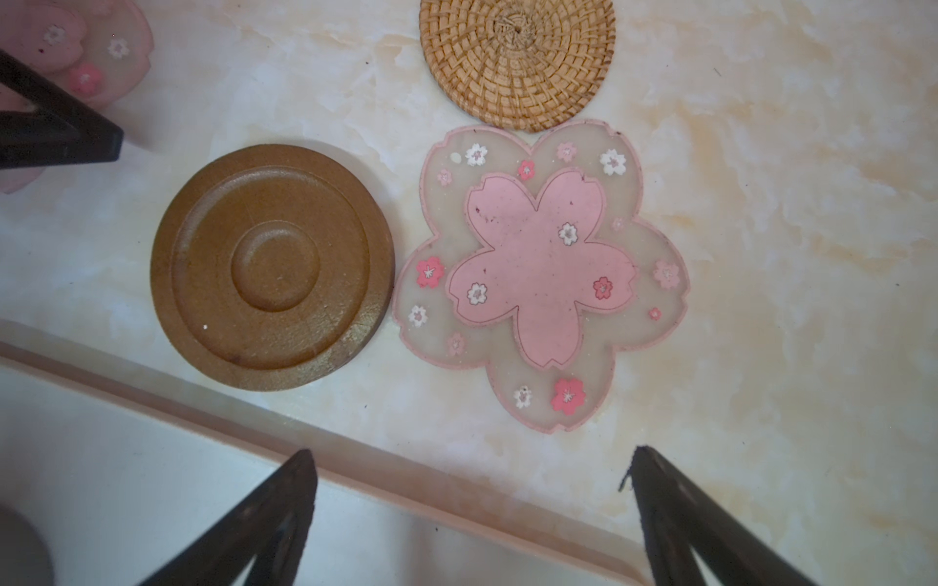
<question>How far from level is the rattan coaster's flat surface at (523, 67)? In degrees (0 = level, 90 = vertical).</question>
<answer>2°</answer>
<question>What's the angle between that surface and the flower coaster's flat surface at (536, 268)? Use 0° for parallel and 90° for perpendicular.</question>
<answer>2°</answer>
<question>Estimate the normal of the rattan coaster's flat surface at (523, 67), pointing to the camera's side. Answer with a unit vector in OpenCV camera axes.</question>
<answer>x=0.05, y=-0.04, z=-1.00</answer>
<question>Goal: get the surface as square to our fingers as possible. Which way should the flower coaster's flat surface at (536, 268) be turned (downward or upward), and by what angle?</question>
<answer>turn it downward by 32°</answer>
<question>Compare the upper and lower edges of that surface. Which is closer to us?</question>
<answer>the lower edge</answer>
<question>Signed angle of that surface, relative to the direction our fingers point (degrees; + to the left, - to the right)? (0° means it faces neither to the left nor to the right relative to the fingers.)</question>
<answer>-4</answer>
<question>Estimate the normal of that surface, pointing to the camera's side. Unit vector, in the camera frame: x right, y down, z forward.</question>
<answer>x=0.05, y=-0.07, z=-1.00</answer>
